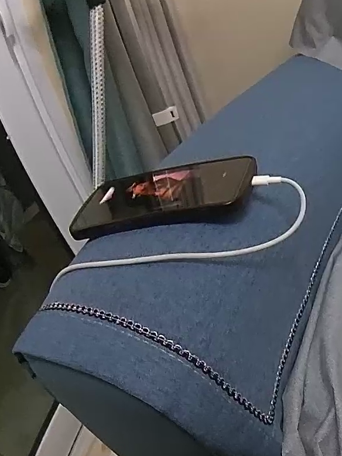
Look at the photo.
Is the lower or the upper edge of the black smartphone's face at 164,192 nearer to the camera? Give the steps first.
Normal (right, down, forward): (-0.34, -0.77, -0.54)
Result: lower
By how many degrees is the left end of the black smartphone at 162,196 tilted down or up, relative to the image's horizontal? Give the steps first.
Ends: left 69,221; right 258,178
Result: 13 degrees down
